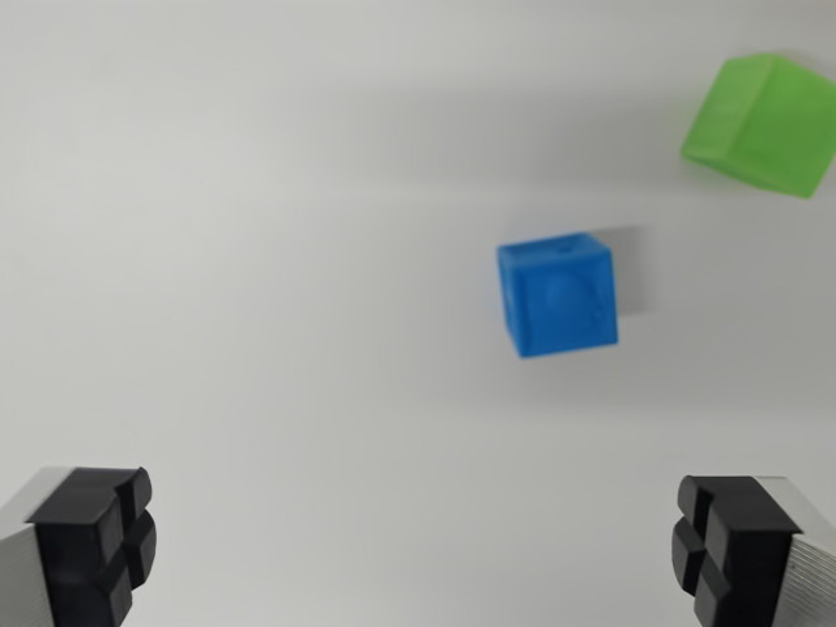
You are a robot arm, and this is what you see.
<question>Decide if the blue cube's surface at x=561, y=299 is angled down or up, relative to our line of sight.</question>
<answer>Down</answer>
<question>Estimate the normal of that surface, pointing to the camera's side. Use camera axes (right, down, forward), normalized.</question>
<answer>x=0.00, y=0.25, z=-0.97</answer>
